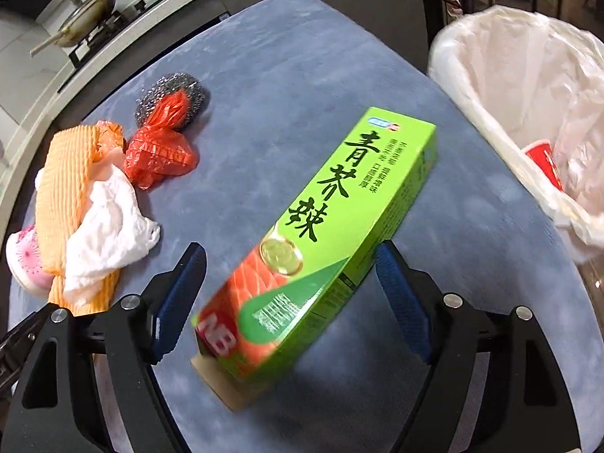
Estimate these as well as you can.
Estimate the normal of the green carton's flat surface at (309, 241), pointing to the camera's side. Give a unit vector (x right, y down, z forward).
(-0.29, -0.39, -0.87)

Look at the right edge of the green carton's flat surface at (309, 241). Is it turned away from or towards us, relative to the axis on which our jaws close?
Towards us.

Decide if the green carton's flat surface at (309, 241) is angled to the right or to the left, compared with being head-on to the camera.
To the left.

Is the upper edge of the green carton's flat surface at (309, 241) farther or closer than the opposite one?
Farther.

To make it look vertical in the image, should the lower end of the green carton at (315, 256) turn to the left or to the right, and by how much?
Turn it 37 degrees to the right.

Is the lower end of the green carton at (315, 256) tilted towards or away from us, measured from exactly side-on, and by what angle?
7 degrees towards us.

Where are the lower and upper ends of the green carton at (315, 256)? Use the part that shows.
(203, 389) and (413, 110)

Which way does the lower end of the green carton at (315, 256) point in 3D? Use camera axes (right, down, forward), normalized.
(-0.60, 0.79, -0.14)

